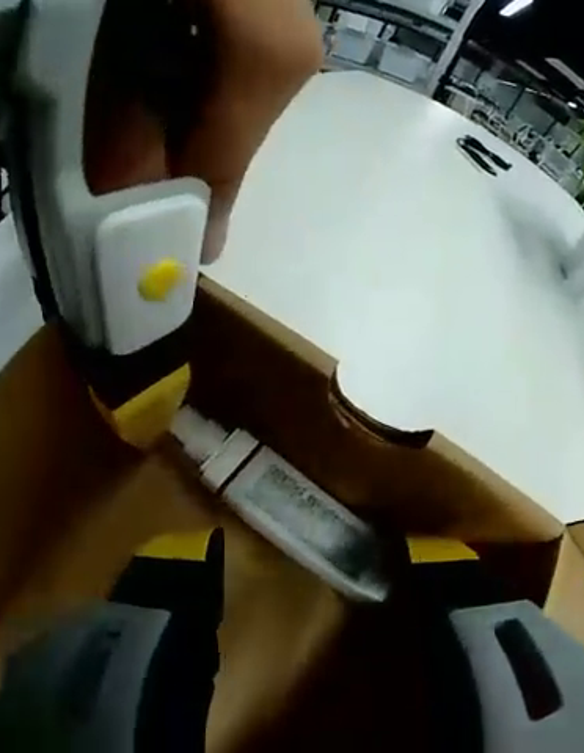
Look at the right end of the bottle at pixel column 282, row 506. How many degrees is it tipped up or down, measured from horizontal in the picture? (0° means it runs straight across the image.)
Down by 40°

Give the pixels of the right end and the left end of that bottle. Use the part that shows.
column 392, row 590 and column 179, row 412

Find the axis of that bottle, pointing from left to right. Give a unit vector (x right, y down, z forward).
[0.76, 0.62, -0.18]

